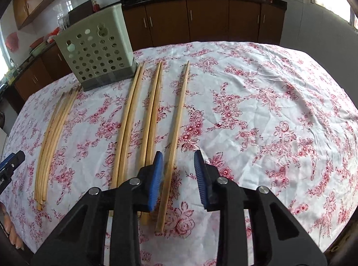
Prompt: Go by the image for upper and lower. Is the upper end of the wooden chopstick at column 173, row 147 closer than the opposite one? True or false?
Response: False.

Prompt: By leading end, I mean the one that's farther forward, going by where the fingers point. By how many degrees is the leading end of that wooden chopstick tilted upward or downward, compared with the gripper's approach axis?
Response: Up by 39°.

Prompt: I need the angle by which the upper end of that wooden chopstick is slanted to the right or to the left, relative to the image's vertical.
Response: Right by 10°.

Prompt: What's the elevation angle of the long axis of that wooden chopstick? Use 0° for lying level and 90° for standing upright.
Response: 1°.

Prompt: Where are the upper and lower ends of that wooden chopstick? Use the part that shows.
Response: column 188, row 61 and column 158, row 232

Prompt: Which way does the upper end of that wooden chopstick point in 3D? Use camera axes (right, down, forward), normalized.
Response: x=0.14, y=-0.85, z=0.51

